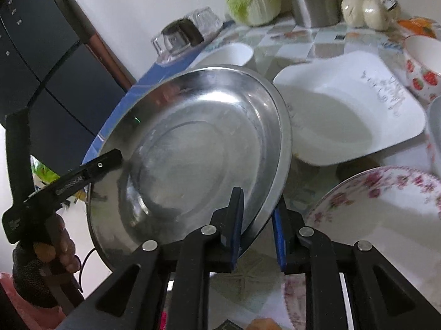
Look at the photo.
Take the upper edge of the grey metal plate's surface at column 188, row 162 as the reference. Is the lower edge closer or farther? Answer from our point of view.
closer

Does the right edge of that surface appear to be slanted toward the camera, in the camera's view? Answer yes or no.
yes

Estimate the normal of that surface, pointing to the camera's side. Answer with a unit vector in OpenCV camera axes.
(-0.43, -0.39, -0.81)

